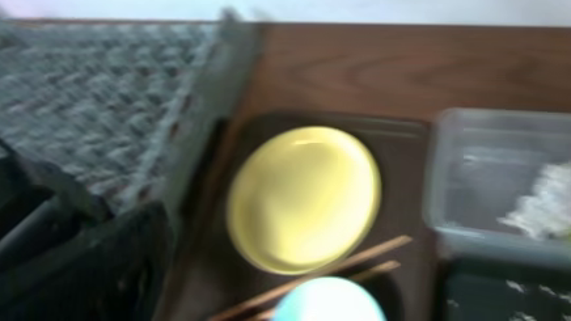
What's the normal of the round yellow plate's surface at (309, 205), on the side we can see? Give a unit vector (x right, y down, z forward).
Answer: (-0.36, -0.43, -0.83)
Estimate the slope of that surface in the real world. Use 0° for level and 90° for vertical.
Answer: 1°
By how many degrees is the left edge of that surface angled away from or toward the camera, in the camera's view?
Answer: Away by 20°
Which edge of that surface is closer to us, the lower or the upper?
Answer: Lower
